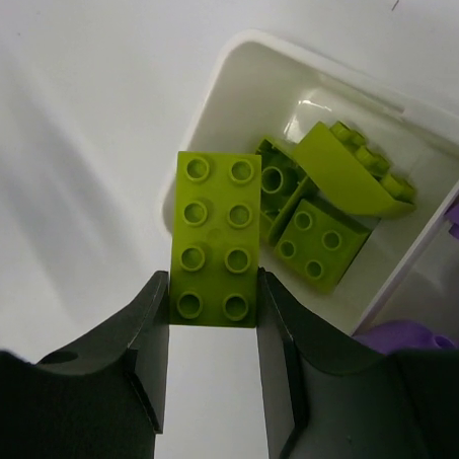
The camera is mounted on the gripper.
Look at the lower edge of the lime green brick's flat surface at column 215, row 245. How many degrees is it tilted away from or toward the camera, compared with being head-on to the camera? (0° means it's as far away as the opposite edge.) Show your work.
Normal (right, down, forward): [0.03, -0.13, -0.99]
Result: 5 deg toward
